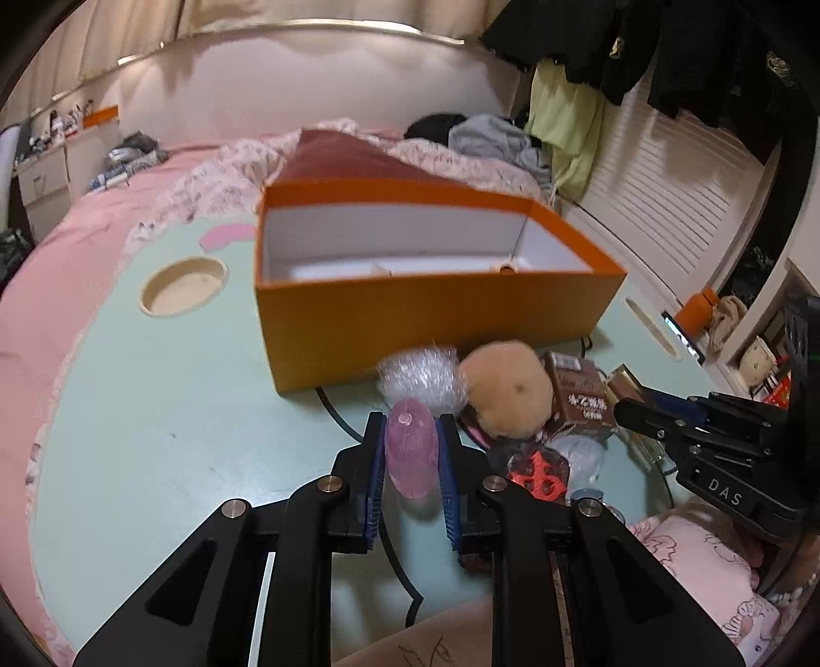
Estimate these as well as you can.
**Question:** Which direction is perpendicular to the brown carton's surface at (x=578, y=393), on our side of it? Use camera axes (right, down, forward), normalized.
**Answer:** (0.18, -0.72, -0.67)

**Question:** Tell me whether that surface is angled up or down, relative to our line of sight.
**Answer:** Up

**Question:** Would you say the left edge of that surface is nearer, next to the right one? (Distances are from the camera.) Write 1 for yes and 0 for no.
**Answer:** 1

